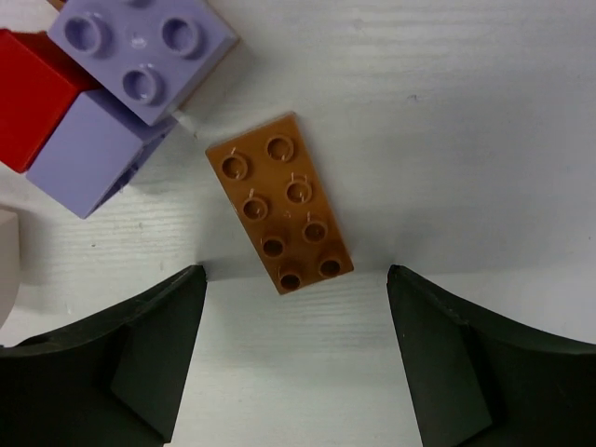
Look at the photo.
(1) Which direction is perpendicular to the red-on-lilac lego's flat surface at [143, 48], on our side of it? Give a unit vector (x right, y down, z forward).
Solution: [0.03, 0.43, -0.90]
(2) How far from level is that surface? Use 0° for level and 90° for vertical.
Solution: 1 degree.
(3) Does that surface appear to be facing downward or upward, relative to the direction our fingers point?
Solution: Up.
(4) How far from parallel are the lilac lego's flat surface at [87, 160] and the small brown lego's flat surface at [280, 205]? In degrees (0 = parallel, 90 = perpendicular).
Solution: 2 degrees.
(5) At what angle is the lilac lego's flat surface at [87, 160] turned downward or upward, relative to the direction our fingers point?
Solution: Up by 23 degrees.
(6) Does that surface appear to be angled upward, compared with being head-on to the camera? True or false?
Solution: False.
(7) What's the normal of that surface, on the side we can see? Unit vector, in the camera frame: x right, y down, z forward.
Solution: [0.01, 0.44, -0.90]
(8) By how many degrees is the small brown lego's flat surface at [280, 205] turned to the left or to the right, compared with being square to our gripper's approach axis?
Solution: Right by 1 degree.
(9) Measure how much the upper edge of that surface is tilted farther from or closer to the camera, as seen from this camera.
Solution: Closer by 22 degrees.
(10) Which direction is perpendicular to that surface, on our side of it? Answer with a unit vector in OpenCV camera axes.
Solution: [0.01, 0.42, -0.91]
